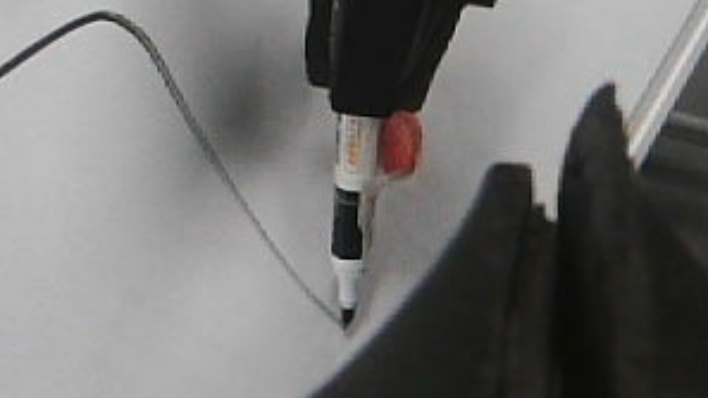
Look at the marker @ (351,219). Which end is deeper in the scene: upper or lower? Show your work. Ends: upper (360,115); lower (341,327)
Axis, lower to upper (right, down, forward): (0.05, -0.72, -0.69)
Result: The lower end
